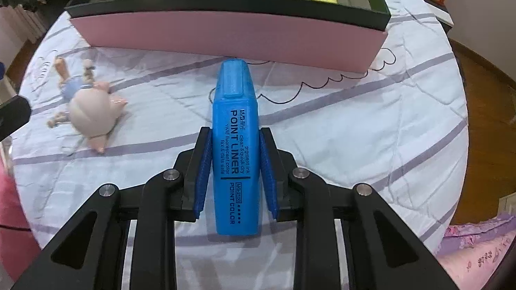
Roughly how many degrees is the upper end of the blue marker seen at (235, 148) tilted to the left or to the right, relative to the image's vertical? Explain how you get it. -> Ends: upper (235, 59); lower (234, 235)
Result: 0 degrees
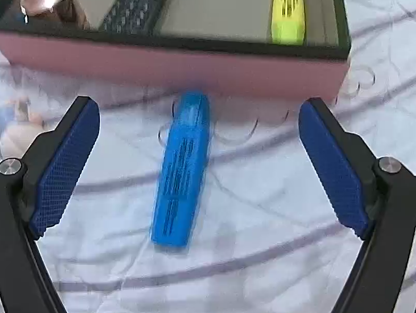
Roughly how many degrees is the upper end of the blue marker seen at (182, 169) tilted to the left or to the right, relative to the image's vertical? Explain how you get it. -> Ends: upper (196, 92); lower (167, 246)
Result: 11 degrees right
